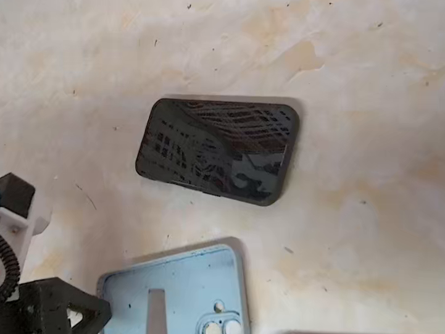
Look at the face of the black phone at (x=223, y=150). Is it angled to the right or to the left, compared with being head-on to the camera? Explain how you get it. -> Normal (right, down, forward): (-0.53, -0.27, -0.81)
Result: To the left
